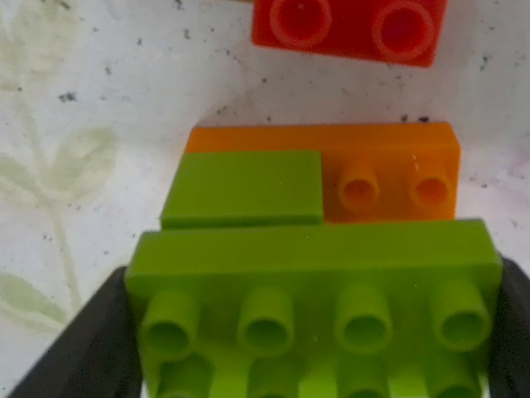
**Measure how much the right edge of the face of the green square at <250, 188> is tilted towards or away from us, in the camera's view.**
6° towards us

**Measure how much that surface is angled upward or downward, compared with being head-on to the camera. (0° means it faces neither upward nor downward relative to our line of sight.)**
52° upward

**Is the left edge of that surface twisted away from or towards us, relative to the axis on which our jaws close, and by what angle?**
1° away from us

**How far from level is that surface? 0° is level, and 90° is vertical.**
90°

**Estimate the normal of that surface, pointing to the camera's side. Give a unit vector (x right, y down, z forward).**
[-0.05, -0.77, -0.64]

